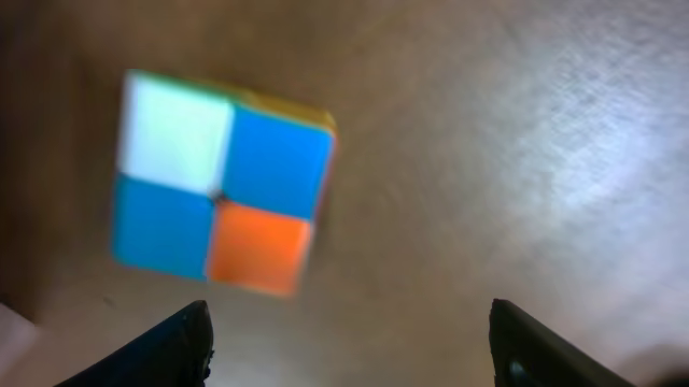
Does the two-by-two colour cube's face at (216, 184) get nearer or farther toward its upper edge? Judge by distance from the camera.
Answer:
Nearer
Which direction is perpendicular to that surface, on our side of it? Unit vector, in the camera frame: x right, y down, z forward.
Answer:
x=0.06, y=0.31, z=-0.95
